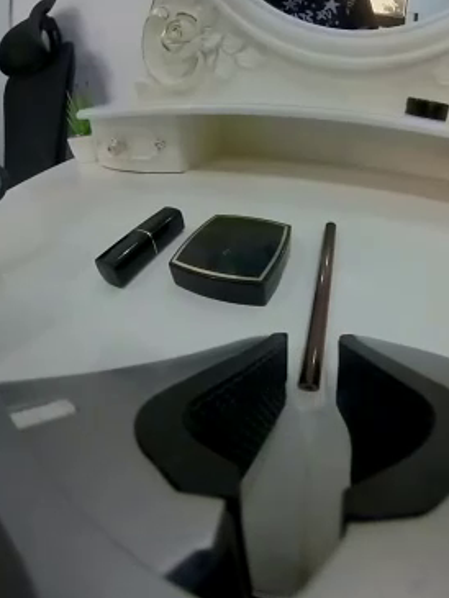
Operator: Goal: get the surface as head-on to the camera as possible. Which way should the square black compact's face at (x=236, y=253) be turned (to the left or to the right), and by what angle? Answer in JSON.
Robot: {"turn": "right", "degrees": 11}
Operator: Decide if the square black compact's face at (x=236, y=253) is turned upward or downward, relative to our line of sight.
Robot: up
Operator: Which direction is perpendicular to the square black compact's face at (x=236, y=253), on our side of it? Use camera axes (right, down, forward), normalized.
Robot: x=-0.17, y=-0.64, z=-0.75
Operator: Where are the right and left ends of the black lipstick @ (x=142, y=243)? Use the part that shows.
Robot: (x=181, y=212) and (x=102, y=278)
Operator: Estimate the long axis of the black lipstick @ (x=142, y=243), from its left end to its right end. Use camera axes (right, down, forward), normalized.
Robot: x=0.47, y=-0.72, z=0.51
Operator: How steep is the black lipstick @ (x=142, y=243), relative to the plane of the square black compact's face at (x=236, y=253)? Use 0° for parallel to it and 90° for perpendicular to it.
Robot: 0°
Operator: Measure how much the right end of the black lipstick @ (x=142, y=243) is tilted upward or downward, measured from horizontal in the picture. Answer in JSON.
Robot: {"direction": "up", "degrees": 40}
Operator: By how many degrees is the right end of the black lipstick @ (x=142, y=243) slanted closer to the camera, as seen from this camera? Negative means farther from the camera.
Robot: -29
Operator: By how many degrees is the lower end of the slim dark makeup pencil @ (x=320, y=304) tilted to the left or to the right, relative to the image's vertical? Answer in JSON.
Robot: {"direction": "left", "degrees": 8}
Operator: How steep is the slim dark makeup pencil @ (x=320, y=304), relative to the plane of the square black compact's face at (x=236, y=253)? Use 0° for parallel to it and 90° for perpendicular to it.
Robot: 1°
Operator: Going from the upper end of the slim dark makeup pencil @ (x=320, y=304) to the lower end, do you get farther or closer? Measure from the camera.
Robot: closer
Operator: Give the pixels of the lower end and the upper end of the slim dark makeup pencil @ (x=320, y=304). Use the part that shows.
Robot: (x=308, y=390) and (x=331, y=223)
